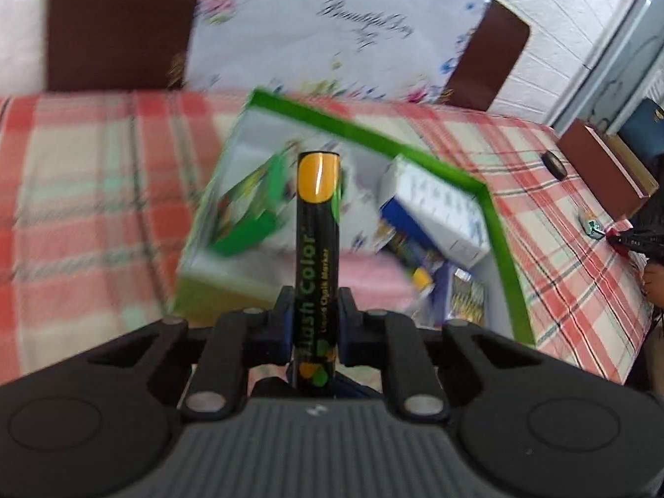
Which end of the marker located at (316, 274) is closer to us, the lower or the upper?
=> the upper end
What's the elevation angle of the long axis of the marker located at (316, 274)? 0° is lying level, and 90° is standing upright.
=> 40°
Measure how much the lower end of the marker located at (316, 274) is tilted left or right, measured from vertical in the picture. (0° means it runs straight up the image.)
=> left by 2°
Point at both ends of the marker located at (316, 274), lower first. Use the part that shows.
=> (312, 395) and (320, 151)
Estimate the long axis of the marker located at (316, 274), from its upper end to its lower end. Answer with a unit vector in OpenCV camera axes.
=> [-0.03, 1.00, 0.09]
